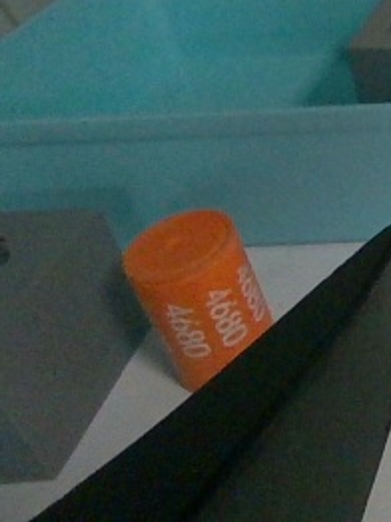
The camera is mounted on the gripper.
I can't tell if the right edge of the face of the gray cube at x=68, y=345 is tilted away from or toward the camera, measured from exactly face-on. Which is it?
away
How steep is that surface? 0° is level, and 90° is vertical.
89°
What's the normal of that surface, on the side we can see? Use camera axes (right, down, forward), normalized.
(0.89, 0.04, -0.46)
